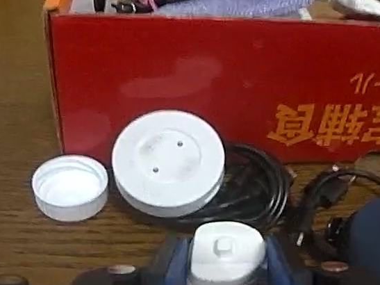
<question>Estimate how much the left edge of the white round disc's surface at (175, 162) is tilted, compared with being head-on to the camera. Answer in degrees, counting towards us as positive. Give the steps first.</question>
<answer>Normal (right, down, forward): x=-0.02, y=-0.53, z=-0.85
Result: -3</answer>
